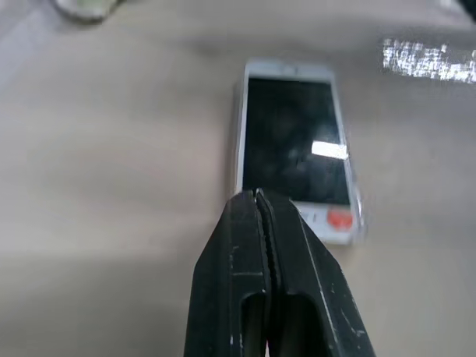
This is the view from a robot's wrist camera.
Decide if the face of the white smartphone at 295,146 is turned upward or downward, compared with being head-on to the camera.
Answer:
up
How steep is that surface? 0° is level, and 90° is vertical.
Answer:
5°
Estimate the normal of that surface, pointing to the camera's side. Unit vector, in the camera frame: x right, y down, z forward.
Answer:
(0.07, -0.53, -0.84)
